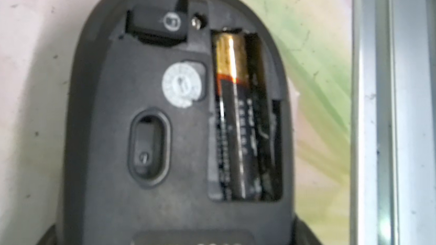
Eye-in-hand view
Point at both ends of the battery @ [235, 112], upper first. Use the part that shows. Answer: [229, 31] and [241, 200]
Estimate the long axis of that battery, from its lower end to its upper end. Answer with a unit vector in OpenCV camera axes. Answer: x=-0.05, y=-0.99, z=0.13
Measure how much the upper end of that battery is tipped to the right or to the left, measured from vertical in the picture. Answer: 4° left.
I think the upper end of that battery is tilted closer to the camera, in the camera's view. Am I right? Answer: No.
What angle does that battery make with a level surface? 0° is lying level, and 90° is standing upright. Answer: 4°.
